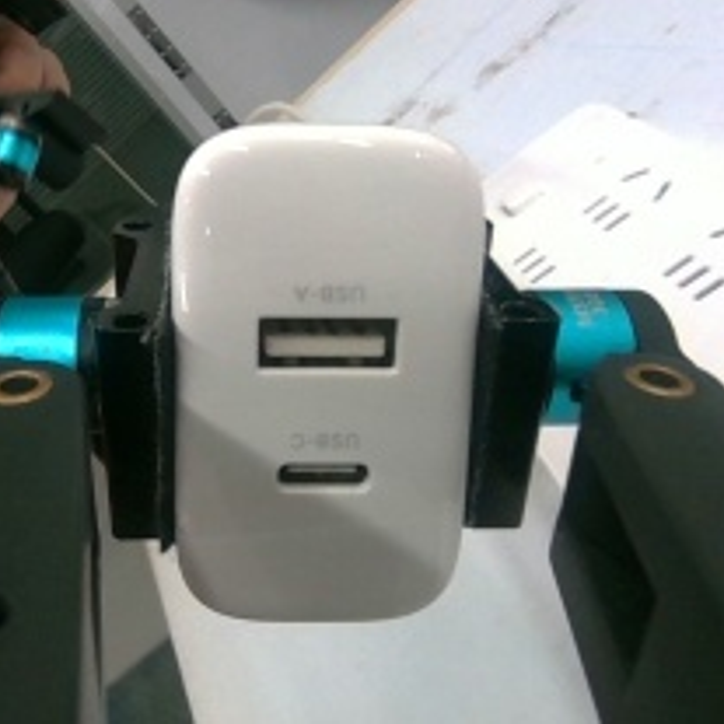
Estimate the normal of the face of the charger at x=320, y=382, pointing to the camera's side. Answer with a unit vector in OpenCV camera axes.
x=0.13, y=0.24, z=-0.96
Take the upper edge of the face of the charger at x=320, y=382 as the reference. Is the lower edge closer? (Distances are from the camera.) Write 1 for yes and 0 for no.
0
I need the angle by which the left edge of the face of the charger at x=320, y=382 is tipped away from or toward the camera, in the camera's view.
Toward the camera by 4 deg.
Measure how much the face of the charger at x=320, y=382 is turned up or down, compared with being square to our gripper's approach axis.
Up by 8 deg.
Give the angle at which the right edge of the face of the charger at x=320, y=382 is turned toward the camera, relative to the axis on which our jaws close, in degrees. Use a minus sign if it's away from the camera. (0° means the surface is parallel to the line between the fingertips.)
2
